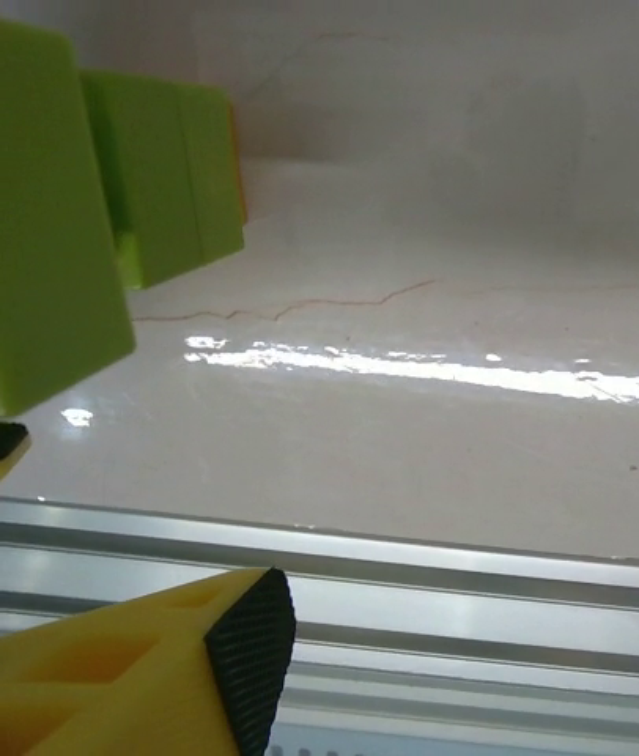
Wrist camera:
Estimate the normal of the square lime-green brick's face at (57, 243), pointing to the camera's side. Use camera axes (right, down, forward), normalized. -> (0.91, 0.03, -0.40)
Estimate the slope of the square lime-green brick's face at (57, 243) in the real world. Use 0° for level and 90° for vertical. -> 84 deg.
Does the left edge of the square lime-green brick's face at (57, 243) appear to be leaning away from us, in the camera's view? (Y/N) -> N
